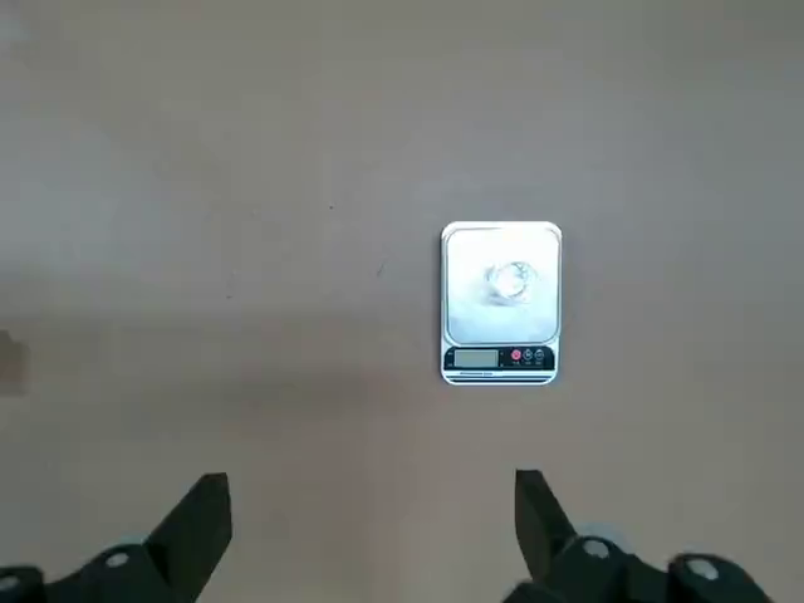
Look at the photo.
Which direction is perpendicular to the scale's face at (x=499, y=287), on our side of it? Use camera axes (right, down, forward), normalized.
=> (-0.02, 0.13, -0.99)
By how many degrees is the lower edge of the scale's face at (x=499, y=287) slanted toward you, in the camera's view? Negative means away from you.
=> -6
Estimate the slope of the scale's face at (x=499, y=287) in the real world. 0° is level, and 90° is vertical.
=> 2 degrees
